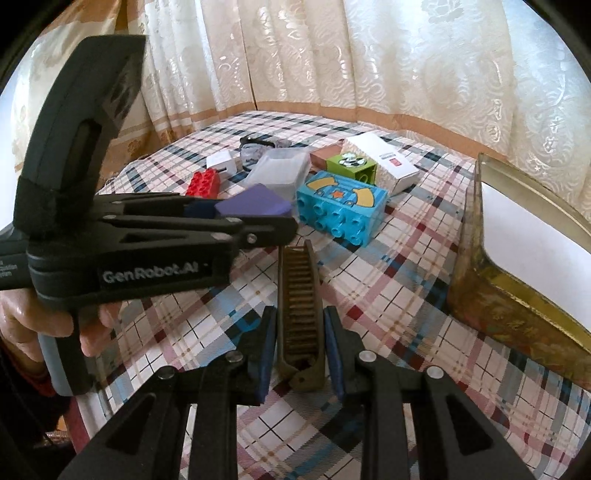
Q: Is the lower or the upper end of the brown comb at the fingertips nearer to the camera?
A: Lower
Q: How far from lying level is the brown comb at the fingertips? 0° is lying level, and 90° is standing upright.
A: 0°
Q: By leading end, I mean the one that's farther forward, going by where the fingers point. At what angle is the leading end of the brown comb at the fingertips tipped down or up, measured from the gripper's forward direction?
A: 34° up
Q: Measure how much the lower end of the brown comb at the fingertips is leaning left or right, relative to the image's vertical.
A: 0°
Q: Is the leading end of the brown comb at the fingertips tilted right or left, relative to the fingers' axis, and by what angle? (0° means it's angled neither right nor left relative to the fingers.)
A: 0°
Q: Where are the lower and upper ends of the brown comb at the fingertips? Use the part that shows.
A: (298, 391) and (299, 240)
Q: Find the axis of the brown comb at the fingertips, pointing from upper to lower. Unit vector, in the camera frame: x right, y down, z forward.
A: x=-0.01, y=0.71, z=-0.70
